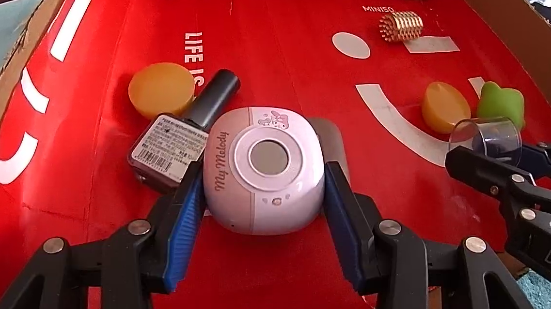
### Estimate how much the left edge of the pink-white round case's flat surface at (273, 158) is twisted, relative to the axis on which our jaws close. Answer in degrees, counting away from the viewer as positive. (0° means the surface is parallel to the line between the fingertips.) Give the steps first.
Normal (right, down, forward): [0.13, -0.44, -0.89]
Line between the fingertips: [1.00, 0.00, 0.06]
Result: -5

